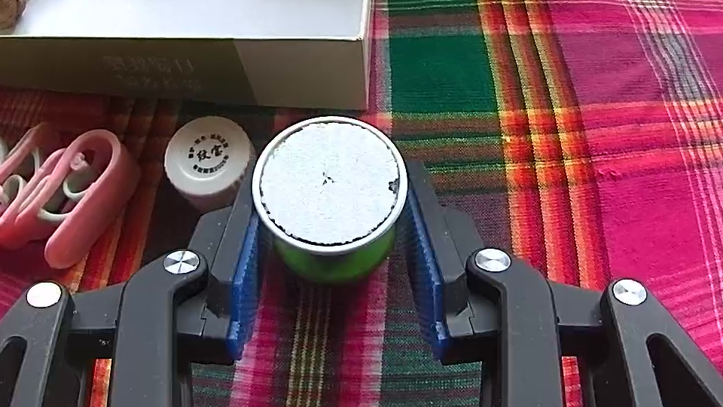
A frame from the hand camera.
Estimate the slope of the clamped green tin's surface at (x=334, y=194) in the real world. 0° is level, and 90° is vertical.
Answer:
4°
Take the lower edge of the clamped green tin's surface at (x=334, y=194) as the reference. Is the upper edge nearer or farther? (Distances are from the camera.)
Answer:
Farther
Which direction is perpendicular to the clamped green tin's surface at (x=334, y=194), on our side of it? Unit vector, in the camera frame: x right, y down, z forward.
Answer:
[0.03, -0.39, -0.92]
